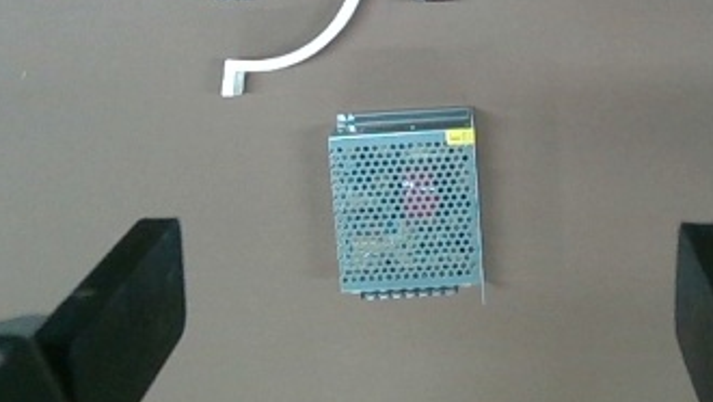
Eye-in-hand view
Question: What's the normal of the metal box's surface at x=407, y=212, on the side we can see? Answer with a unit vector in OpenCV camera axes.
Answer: x=-0.13, y=0.41, z=-0.90

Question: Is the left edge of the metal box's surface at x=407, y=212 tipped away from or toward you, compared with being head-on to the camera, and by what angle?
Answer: 5° away

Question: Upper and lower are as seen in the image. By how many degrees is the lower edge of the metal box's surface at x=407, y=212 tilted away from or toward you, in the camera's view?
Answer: 25° away

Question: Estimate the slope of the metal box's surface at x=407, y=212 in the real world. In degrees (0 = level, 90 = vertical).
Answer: 5°

